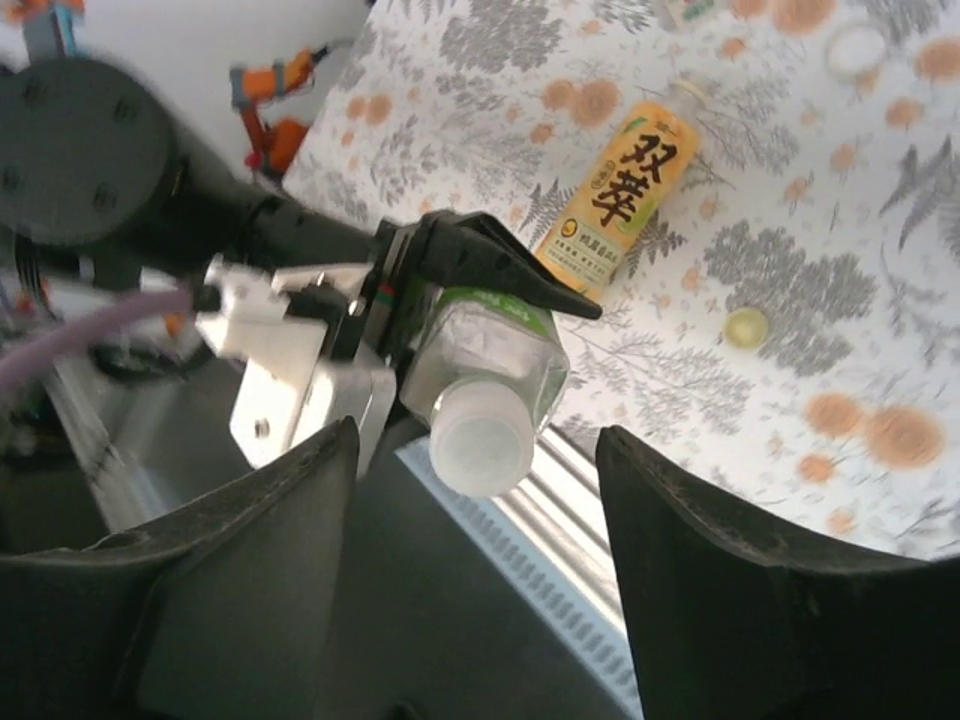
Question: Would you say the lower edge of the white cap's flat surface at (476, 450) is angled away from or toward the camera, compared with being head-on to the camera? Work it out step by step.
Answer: Normal (right, down, forward): (0.02, 0.27, -0.96)
Result: Away

